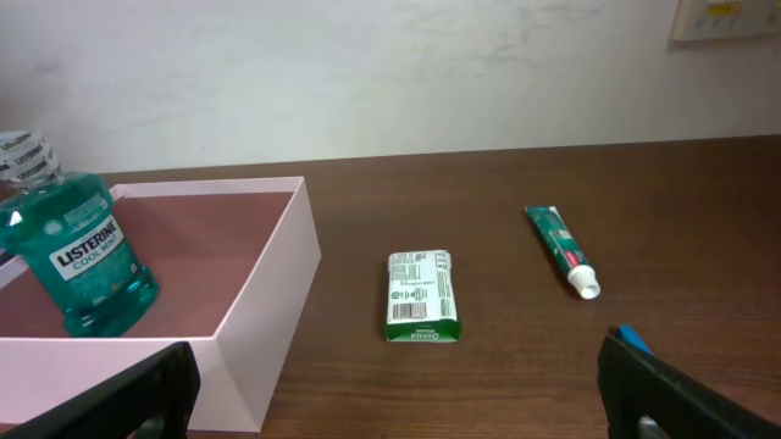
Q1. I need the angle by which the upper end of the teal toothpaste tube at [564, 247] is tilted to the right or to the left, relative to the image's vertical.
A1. To the left by 32 deg.

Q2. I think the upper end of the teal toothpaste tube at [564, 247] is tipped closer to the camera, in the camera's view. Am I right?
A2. No.

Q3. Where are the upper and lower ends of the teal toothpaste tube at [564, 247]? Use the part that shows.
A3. [535, 201] and [594, 297]

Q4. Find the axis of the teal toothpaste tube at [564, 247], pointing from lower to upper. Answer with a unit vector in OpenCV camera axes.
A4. x=0.03, y=-0.50, z=0.86

